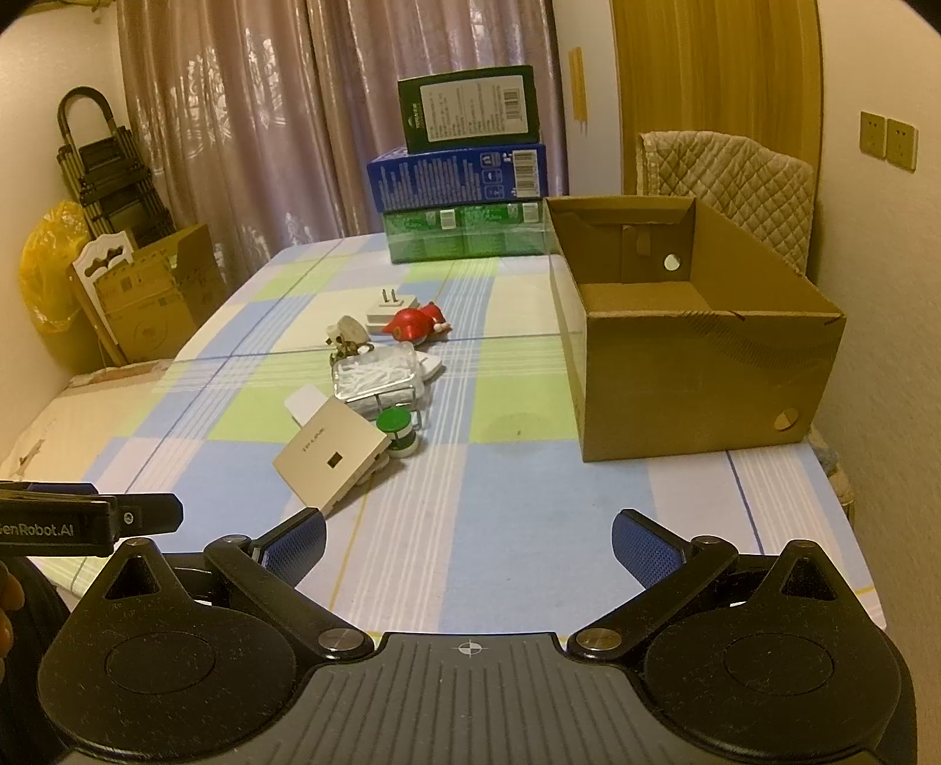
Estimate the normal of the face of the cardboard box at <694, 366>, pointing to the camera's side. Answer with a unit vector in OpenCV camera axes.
x=-0.08, y=0.59, z=-0.81
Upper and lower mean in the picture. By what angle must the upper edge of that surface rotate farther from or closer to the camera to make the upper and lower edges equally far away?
Turn it 36° farther from the camera
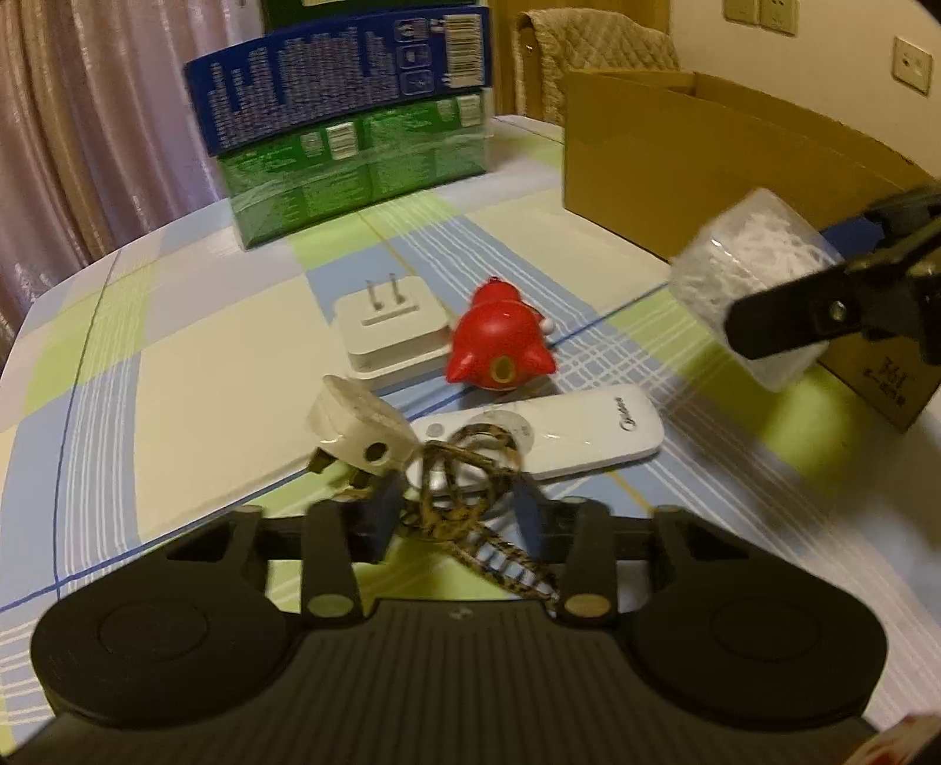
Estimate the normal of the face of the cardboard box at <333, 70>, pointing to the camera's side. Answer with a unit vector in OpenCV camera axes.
x=0.51, y=0.62, z=-0.60
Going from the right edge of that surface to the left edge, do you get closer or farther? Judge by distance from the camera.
Closer
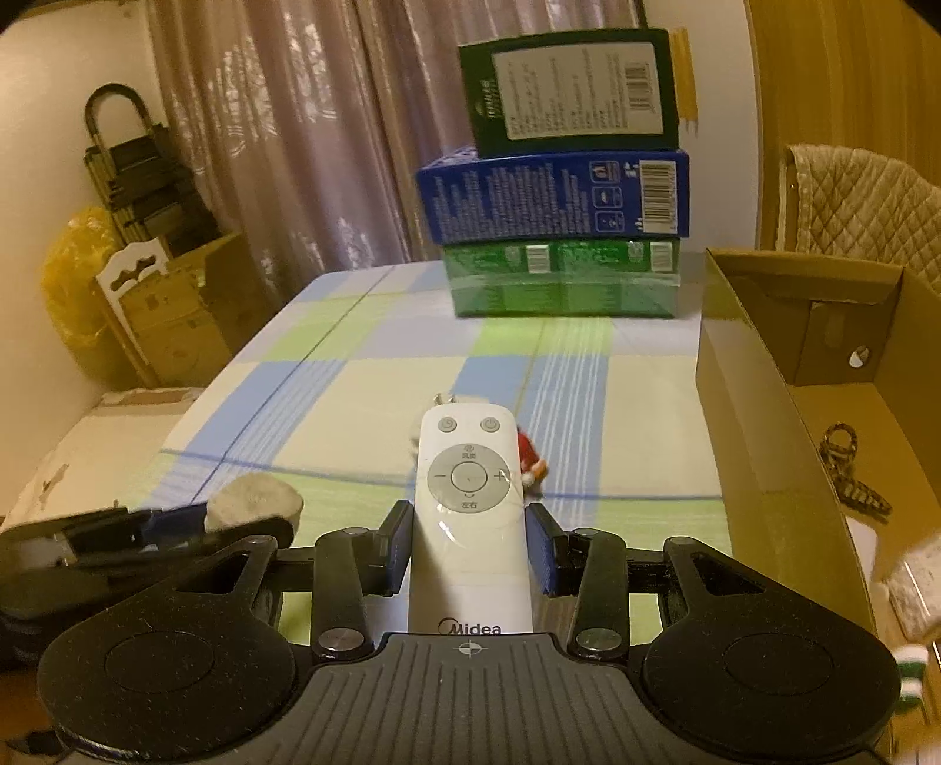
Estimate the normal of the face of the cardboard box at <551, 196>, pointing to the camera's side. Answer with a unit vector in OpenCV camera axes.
x=-0.27, y=0.62, z=-0.74
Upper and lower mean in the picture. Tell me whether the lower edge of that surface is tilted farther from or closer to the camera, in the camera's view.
Farther
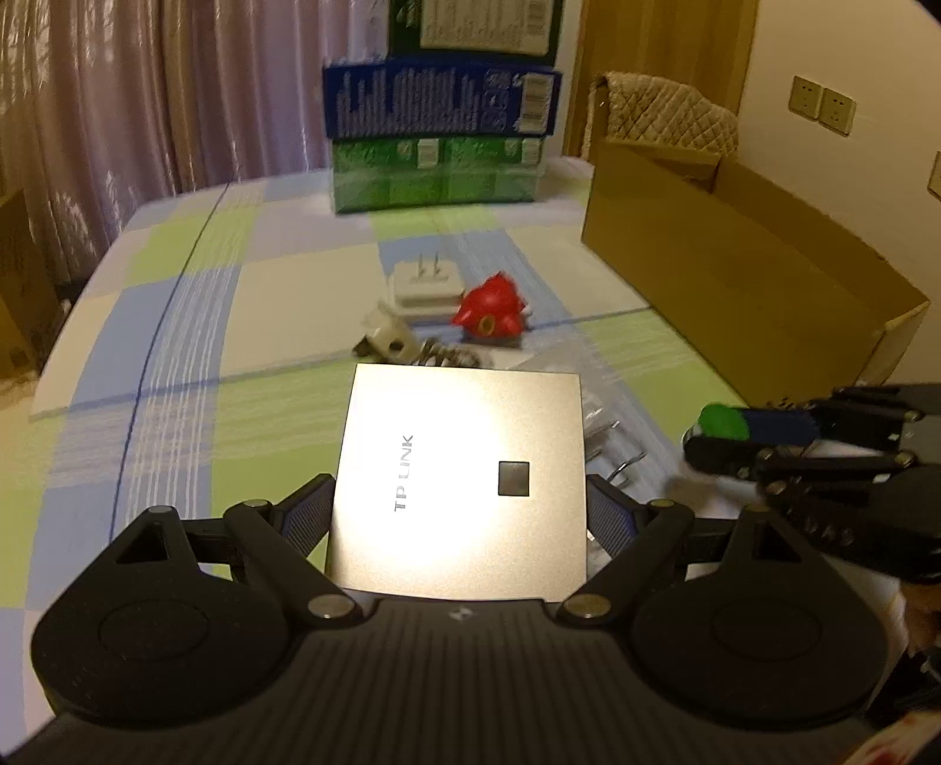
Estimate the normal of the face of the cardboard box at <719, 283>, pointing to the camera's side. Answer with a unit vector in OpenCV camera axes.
x=-0.93, y=0.24, z=-0.27
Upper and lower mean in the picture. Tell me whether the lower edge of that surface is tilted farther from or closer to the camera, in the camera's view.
Farther
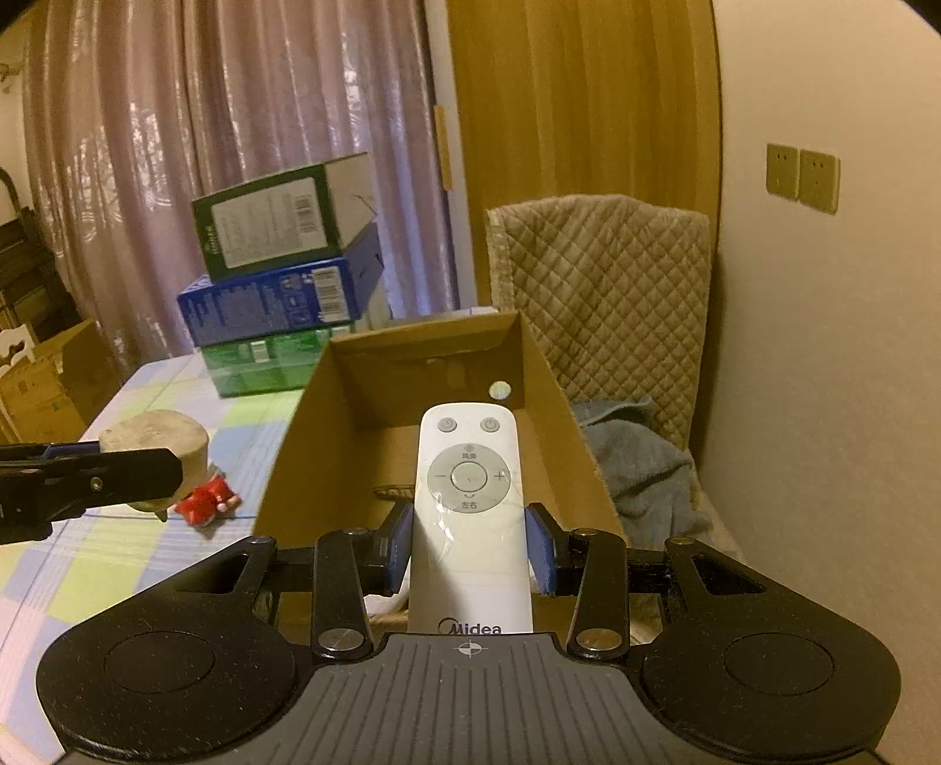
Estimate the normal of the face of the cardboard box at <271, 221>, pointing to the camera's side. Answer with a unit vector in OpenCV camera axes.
x=0.02, y=0.54, z=-0.84
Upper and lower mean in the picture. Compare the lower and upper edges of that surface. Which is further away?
Lower
